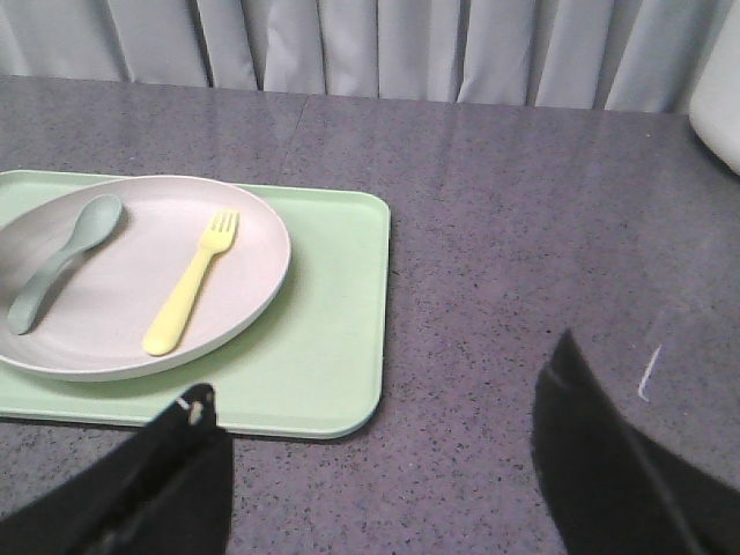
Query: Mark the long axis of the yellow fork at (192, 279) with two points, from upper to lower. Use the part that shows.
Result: (232, 208) and (151, 354)
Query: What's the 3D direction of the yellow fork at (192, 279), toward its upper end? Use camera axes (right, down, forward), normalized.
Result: (0.11, -0.64, 0.76)
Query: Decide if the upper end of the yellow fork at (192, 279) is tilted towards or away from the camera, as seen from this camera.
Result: Away.
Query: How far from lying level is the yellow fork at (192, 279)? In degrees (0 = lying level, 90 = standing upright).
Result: 0 degrees.
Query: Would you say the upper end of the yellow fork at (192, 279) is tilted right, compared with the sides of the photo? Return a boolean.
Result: True
